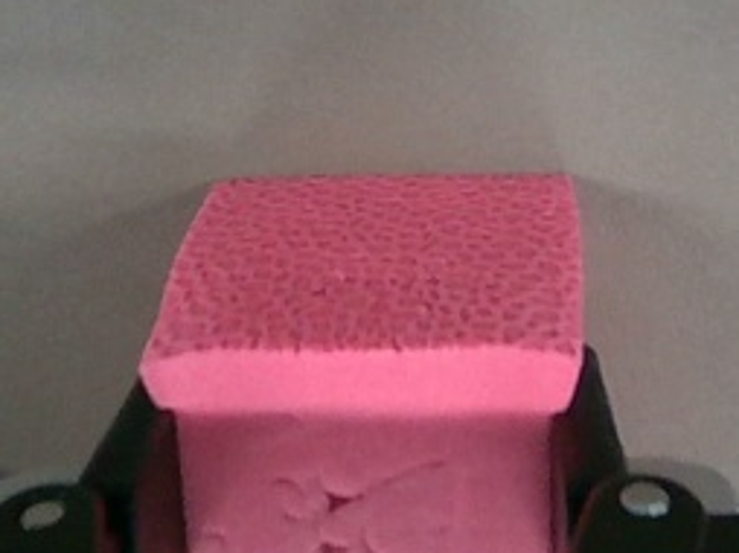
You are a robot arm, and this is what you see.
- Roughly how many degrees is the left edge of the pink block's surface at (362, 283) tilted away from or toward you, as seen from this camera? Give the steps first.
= Normal (right, down, forward): x=-0.03, y=-0.89, z=-0.45
Result: away from me by 4°
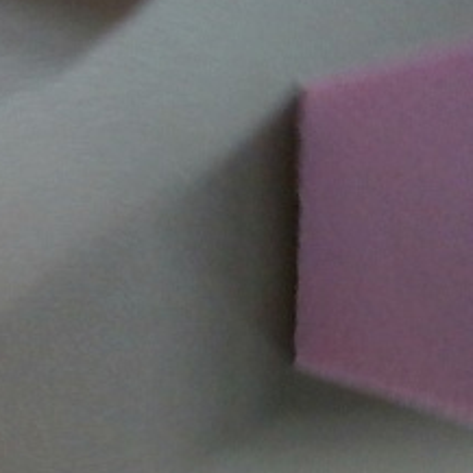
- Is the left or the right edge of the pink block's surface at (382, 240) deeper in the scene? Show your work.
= Normal (right, down, forward): x=-0.91, y=0.00, z=-0.41
Result: the left edge
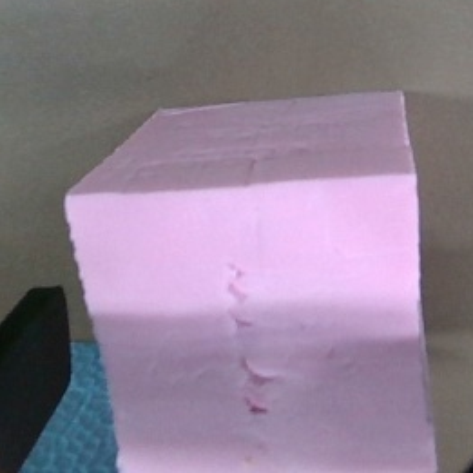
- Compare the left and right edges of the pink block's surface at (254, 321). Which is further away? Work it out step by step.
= Normal (right, down, forward): x=-0.15, y=0.43, z=-0.89
Result: the left edge
